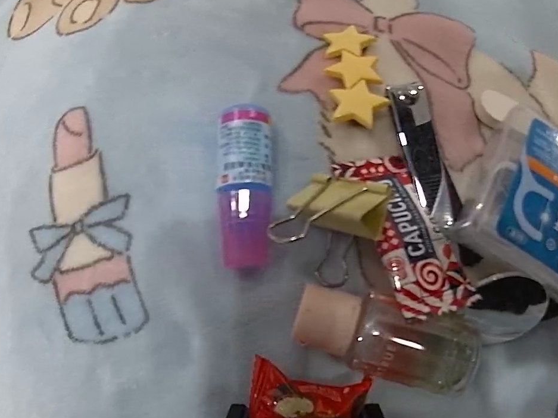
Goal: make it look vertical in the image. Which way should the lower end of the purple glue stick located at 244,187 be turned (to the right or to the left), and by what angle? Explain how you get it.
Ends: lower 243,271; upper 247,104
Result: turn it right by 1 deg

